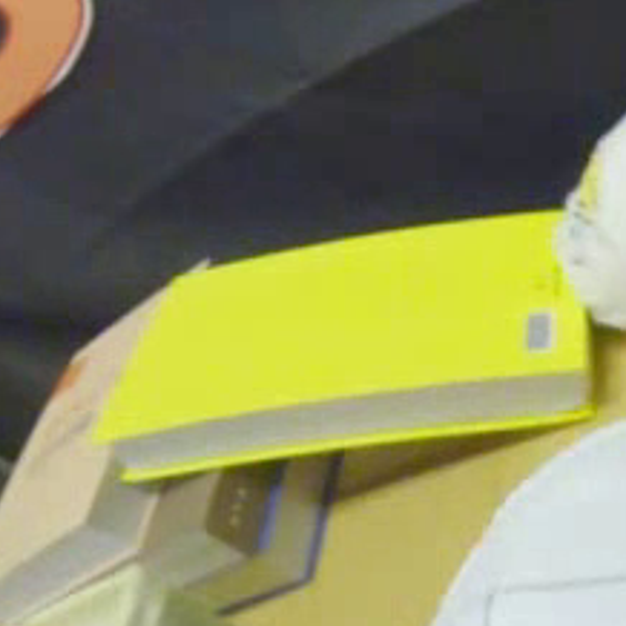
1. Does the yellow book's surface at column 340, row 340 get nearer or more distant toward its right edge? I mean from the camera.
nearer
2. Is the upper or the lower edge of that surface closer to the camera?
lower
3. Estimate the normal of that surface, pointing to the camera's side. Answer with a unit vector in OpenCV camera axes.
[-0.31, -0.78, -0.55]
